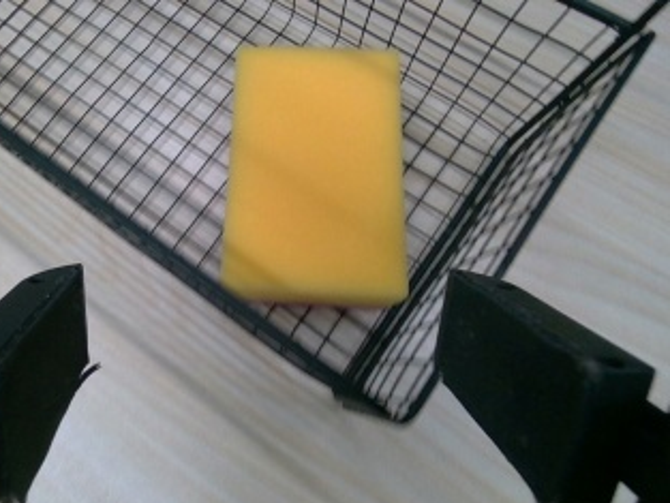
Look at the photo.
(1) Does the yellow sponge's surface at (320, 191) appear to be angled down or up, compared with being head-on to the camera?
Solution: up
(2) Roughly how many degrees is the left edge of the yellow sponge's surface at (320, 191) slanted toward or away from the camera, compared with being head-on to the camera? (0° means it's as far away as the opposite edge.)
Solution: 8 degrees toward the camera
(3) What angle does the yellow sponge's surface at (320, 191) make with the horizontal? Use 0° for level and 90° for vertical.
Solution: 1 degree
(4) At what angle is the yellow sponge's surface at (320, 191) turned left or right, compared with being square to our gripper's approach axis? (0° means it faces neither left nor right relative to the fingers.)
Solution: 6 degrees left
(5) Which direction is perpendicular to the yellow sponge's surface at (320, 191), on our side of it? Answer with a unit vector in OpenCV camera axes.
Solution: [0.16, -0.26, -0.95]
